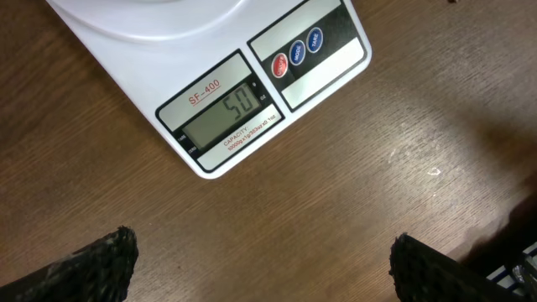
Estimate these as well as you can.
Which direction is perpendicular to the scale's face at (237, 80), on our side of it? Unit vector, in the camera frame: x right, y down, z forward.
[0.22, 0.29, -0.93]

